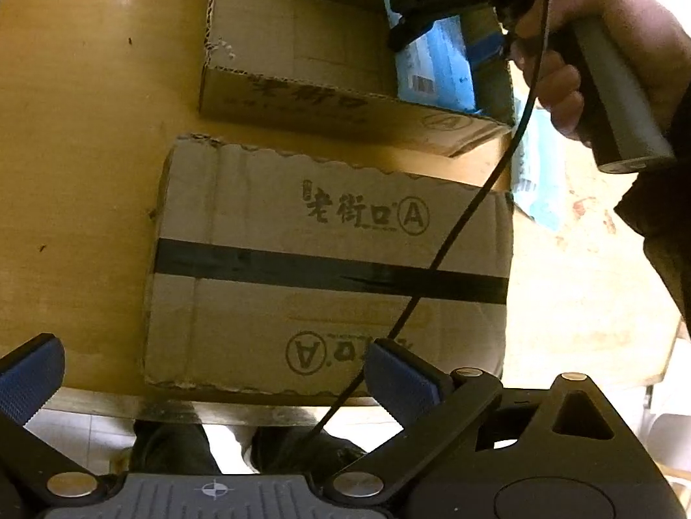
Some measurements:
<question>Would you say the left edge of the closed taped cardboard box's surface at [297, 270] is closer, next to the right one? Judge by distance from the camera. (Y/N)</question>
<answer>Y</answer>
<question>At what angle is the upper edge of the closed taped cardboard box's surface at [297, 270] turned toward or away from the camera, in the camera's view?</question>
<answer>4 deg away</answer>
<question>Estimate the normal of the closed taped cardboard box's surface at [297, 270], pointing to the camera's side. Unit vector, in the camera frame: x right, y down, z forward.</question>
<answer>[0.40, -0.10, -0.91]</answer>
